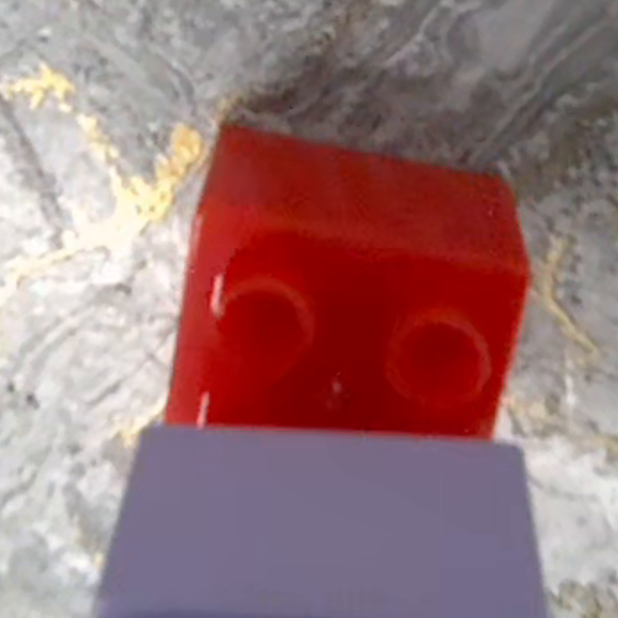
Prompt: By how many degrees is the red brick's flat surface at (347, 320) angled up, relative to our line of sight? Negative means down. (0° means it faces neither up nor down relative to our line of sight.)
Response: -25

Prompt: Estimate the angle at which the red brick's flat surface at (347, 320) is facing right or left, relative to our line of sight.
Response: Right by 3°.

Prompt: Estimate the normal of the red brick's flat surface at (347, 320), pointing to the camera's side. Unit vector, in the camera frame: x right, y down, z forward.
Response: x=0.02, y=0.41, z=-0.91

